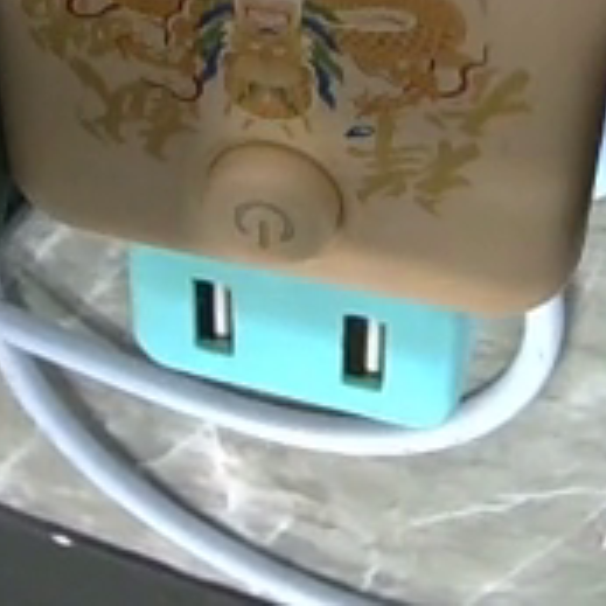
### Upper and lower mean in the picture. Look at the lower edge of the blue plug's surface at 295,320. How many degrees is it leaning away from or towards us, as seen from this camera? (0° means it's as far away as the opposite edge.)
59° away

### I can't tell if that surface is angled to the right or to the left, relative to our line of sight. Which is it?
Left

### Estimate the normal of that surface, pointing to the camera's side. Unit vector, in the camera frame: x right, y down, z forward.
x=-0.19, y=0.83, z=-0.52

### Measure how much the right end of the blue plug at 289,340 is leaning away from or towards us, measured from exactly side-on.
5° towards

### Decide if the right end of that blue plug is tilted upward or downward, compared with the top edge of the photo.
Down

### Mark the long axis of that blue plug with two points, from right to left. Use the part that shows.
463,383 and 118,297

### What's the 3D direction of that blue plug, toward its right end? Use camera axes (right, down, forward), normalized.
x=0.97, y=0.23, z=-0.08

